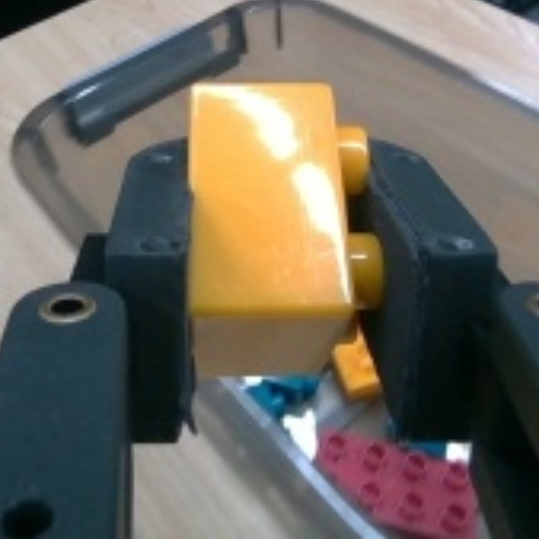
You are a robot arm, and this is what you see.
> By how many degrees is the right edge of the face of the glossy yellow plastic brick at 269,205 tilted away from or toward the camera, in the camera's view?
away by 2 degrees
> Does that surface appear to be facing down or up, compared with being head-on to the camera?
up
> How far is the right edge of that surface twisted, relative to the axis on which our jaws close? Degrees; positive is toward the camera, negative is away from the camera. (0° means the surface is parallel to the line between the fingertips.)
2
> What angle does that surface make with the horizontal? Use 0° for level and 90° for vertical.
13 degrees
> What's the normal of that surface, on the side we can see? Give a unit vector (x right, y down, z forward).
(0.04, -0.43, -0.90)
